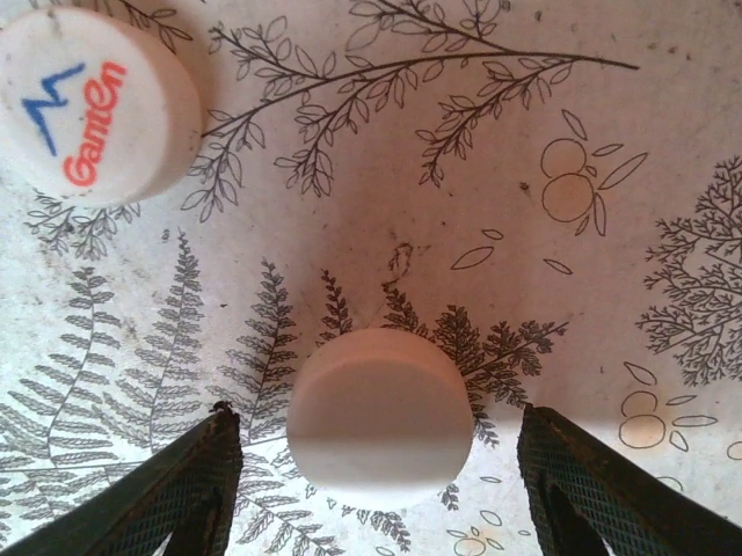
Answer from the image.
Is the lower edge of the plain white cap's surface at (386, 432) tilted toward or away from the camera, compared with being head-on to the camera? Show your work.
Normal (right, down, forward): (-0.02, 0.22, -0.97)
Result: away
